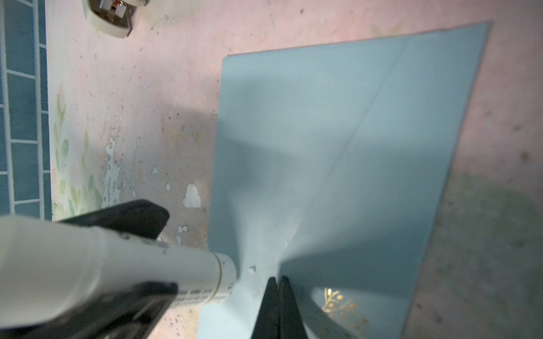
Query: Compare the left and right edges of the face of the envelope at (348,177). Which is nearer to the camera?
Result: Right.
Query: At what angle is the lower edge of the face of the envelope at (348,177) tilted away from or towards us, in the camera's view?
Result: 3° away.
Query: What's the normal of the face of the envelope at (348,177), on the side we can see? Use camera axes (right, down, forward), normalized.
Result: (-0.56, 0.02, -0.83)
